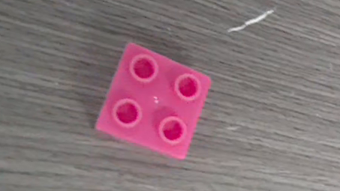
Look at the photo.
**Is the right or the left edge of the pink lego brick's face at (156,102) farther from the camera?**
Right

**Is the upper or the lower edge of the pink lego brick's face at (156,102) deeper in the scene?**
Upper

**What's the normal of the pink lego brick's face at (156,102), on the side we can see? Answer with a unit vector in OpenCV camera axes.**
x=0.20, y=-0.15, z=-0.97

